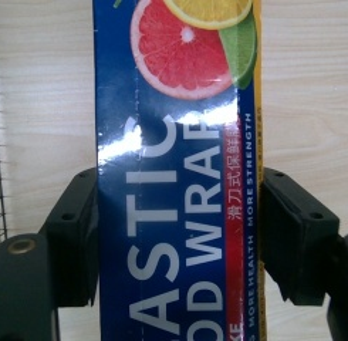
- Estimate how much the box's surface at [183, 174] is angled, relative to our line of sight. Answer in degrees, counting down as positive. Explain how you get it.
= Normal (right, down, forward): (0.06, -0.02, -1.00)
Result: 0
